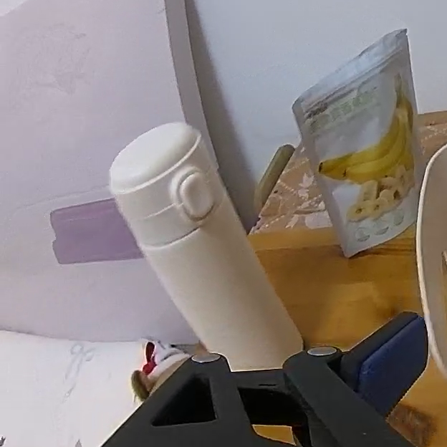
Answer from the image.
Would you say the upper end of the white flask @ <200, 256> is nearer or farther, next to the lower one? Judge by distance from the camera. nearer
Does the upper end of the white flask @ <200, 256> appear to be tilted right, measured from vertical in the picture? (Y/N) N
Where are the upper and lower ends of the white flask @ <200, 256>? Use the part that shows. <143, 134> and <270, 372>
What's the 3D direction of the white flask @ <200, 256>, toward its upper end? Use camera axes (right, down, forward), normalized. x=-0.39, y=-0.77, z=-0.50
